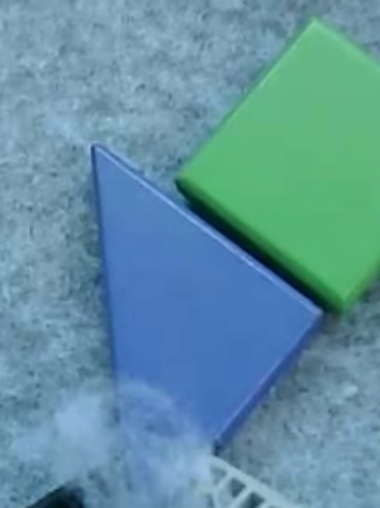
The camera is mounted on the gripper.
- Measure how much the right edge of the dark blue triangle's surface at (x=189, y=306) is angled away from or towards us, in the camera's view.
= 3 degrees towards us
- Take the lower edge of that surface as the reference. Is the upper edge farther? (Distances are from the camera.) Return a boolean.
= True
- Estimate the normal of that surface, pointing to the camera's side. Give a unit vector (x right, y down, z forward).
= (-0.05, -0.25, -0.97)
